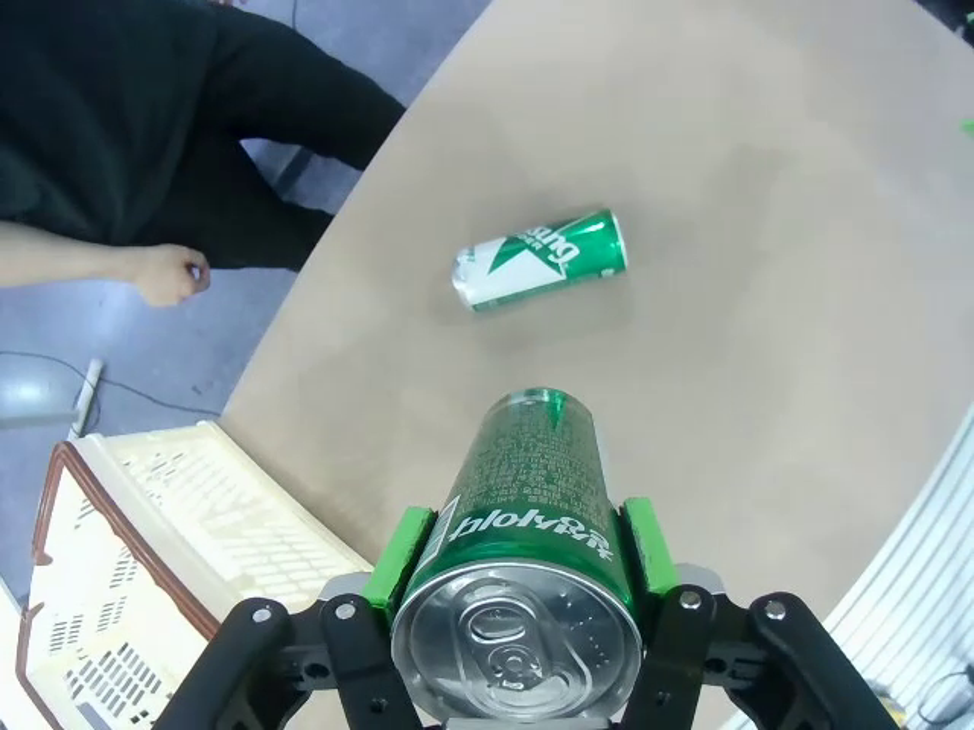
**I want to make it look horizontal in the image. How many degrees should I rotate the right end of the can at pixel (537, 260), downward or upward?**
Turn it down by 15°

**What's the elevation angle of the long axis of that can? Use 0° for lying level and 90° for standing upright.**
0°

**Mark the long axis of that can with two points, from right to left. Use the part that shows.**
(622, 239) and (453, 283)

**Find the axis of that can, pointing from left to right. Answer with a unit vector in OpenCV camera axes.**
x=0.95, y=-0.23, z=-0.23

